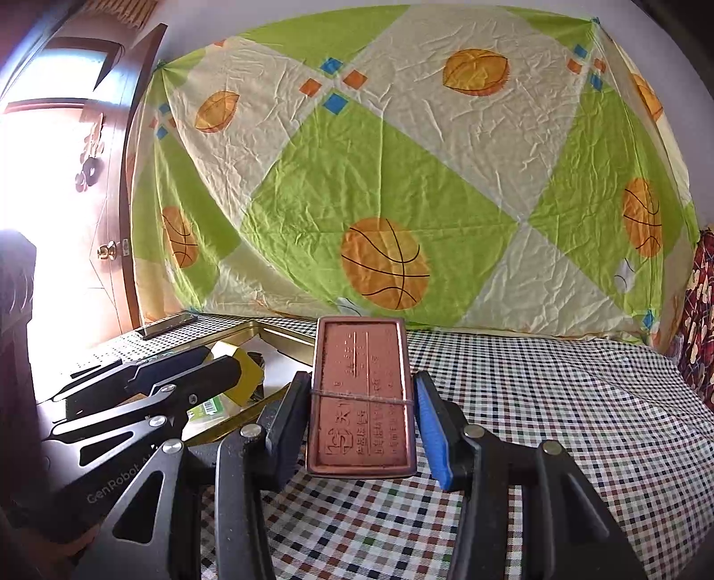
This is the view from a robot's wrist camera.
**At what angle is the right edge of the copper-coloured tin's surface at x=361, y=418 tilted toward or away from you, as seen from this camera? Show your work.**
Normal (right, down, forward): (-0.03, -0.65, -0.76)
Result: 1 degree toward.

